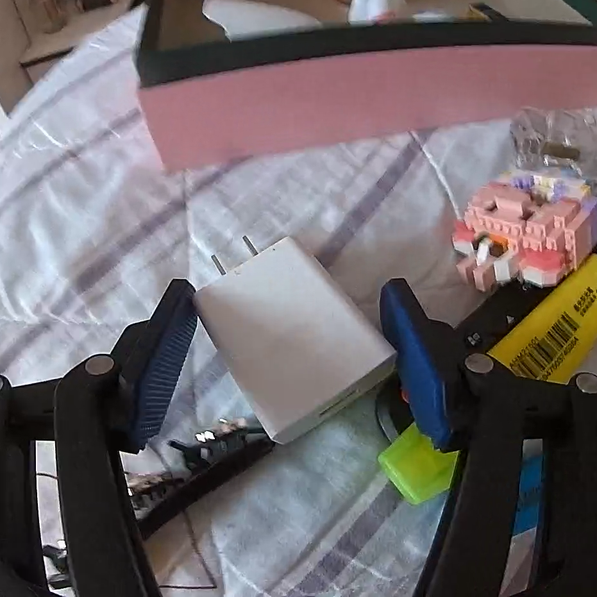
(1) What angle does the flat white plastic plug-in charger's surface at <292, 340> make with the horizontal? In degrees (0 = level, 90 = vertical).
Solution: 9°
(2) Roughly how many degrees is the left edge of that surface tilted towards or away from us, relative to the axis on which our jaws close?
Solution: 12° away
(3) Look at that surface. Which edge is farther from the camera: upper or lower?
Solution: upper
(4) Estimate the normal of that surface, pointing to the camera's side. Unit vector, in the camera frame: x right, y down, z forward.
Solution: (-0.16, -0.41, -0.90)
